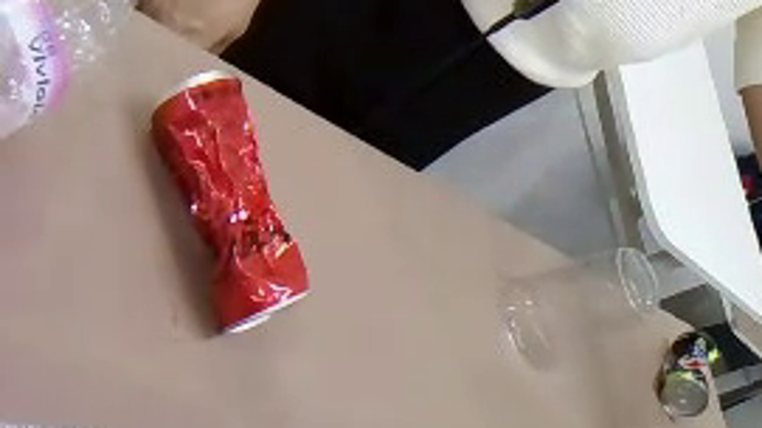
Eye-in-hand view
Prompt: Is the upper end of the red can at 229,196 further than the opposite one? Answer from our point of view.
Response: yep

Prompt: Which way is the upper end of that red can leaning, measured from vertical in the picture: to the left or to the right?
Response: to the left

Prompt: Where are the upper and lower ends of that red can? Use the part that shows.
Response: 188,81 and 275,311

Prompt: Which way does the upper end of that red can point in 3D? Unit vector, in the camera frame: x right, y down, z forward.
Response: (-0.41, -0.90, 0.16)

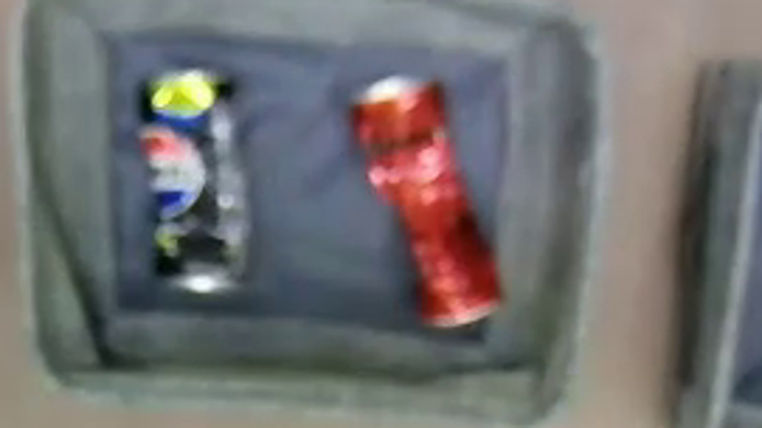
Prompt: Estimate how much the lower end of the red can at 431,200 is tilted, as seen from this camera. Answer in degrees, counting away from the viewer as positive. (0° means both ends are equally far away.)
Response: 7

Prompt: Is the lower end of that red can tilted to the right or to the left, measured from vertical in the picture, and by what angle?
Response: 24° to the right

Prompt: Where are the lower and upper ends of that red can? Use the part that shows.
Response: 480,320 and 376,82

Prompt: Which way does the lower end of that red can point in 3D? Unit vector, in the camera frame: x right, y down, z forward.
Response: (0.39, 0.91, 0.12)

